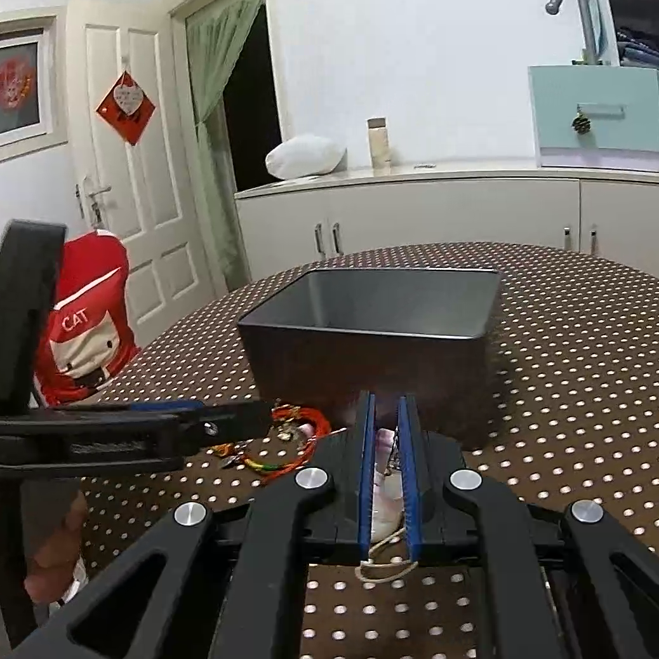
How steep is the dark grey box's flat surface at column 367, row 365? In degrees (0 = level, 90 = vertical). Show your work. Normal (right, down, forward): x=-0.45, y=0.46, z=-0.76
Up: x=-0.18, y=-0.88, z=-0.44
Result: 89°
